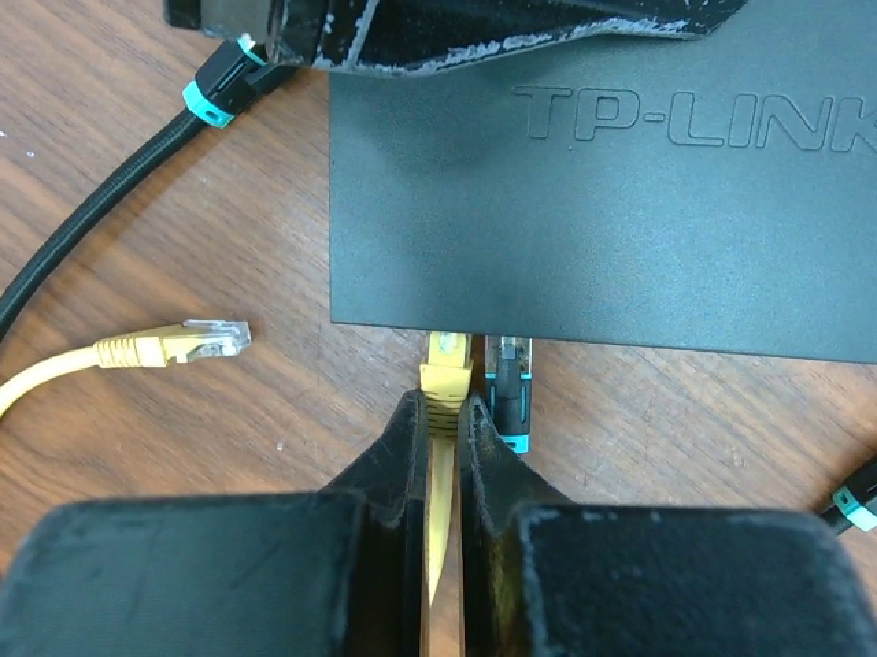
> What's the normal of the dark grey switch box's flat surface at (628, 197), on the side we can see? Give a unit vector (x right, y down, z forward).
(-0.12, 0.23, -0.97)
